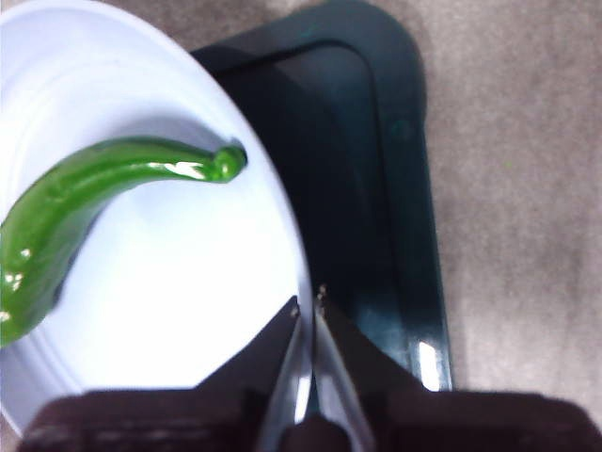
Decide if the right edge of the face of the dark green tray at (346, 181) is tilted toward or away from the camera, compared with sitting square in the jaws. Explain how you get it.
Normal (right, down, forward): [-0.48, 0.17, -0.86]
Line between the fingertips: [1.00, 0.01, -0.01]
Result: toward the camera
